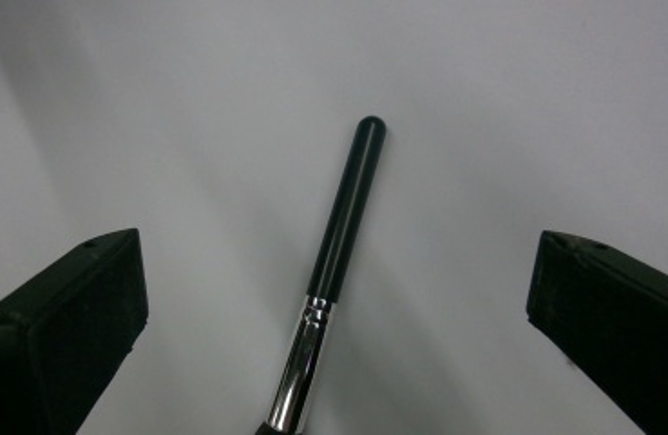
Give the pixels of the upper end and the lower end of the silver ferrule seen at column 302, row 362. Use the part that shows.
column 319, row 299 and column 284, row 432
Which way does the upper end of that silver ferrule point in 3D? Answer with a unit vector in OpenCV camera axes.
(0.25, -0.96, 0.16)
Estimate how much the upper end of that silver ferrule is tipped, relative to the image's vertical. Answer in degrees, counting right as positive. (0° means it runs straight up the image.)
15
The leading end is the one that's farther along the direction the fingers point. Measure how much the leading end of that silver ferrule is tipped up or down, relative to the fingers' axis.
up by 64 deg
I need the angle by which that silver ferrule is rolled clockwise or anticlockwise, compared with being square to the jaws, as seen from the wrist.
clockwise by 16 deg
